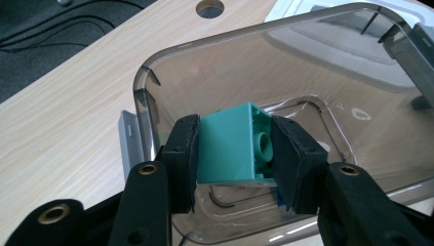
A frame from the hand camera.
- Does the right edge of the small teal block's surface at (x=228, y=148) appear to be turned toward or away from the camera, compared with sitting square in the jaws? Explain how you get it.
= Normal (right, down, forward): x=-0.59, y=-0.26, z=-0.76
Line between the fingertips: x=1.00, y=0.00, z=0.00
Result: Toward the camera
